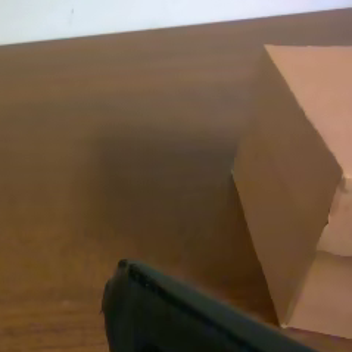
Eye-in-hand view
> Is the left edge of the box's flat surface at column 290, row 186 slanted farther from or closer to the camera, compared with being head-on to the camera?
farther
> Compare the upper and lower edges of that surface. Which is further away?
upper
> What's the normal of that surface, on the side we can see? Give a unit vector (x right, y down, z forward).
x=-0.99, y=-0.08, z=-0.15
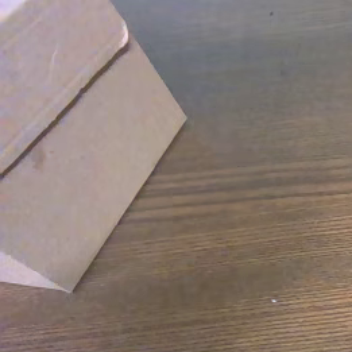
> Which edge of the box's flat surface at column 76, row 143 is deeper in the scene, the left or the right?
right
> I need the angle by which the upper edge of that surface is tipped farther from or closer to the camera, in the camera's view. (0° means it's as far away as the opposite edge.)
4 degrees closer
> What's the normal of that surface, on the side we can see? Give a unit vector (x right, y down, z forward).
x=0.80, y=0.08, z=-0.60
